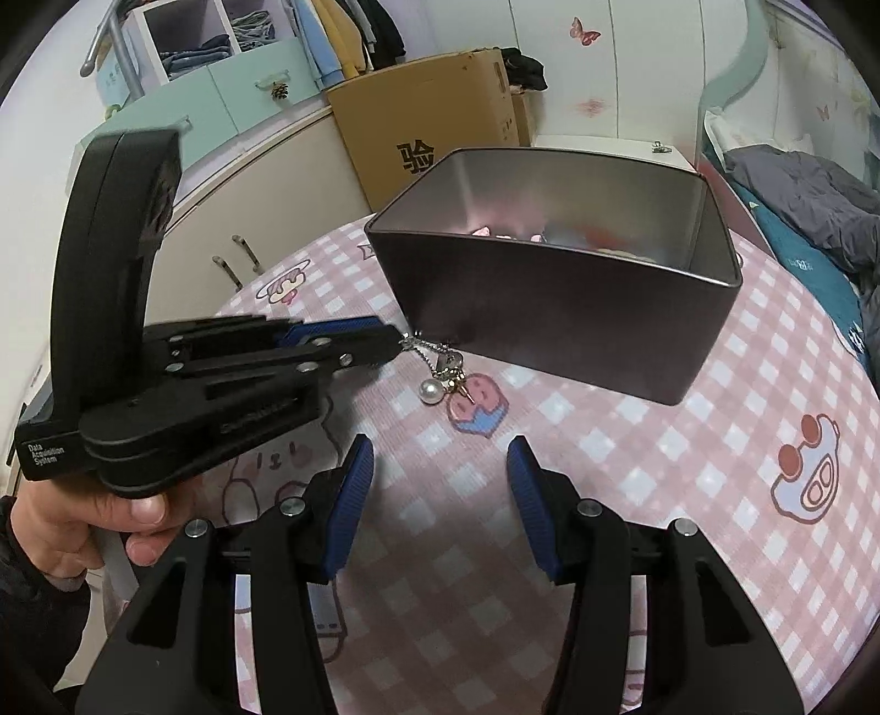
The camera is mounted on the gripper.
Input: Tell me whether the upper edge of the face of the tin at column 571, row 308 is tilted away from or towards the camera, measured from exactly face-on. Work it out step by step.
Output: Normal (right, down, forward): [-0.45, 0.76, -0.46]
Result: towards the camera
